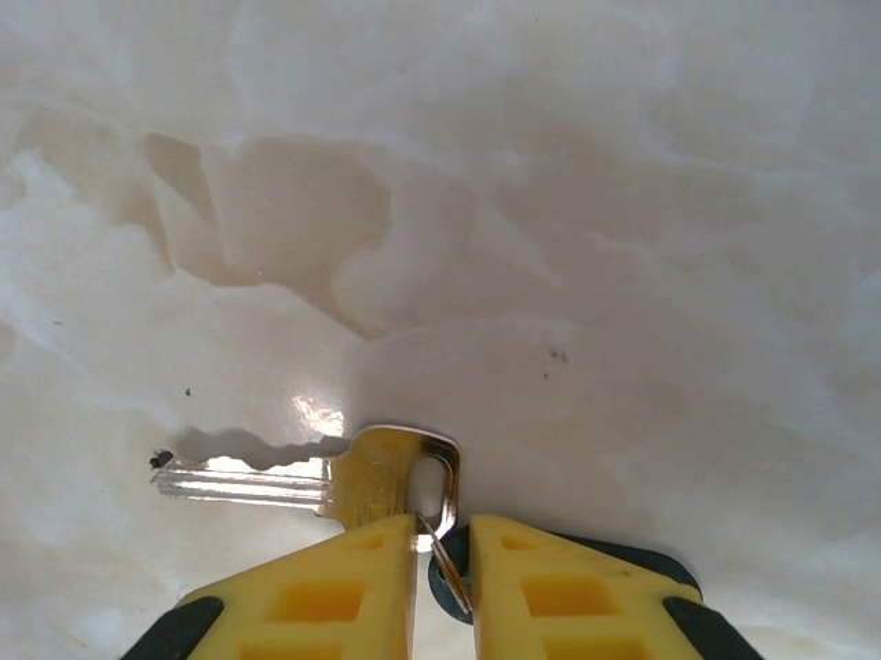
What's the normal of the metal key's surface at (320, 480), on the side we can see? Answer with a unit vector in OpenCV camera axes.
x=-0.11, y=0.27, z=-0.96
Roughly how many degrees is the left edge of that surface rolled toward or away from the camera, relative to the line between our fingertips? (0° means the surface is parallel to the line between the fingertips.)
6 deg away
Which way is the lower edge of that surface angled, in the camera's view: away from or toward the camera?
away
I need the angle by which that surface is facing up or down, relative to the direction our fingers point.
9 deg up
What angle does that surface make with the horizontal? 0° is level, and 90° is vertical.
1 deg
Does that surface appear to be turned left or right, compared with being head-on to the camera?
left
